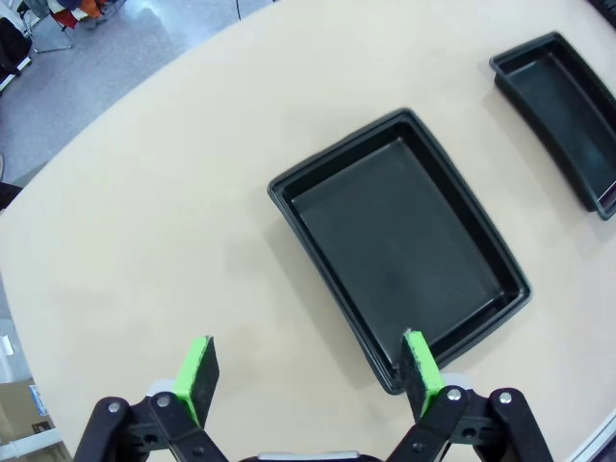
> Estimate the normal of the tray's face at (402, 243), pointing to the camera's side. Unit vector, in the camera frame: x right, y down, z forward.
[-0.10, -0.19, -0.98]
